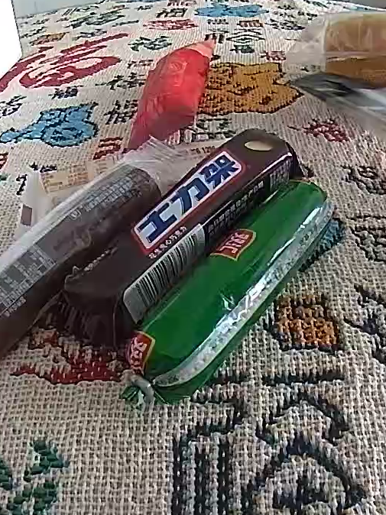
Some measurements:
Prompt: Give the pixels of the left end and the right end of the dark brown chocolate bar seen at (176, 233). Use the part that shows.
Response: (78, 337) and (280, 136)

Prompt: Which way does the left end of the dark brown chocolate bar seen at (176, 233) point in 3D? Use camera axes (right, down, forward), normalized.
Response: [-0.62, 0.67, -0.40]

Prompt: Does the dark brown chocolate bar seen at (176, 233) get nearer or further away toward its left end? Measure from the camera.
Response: nearer

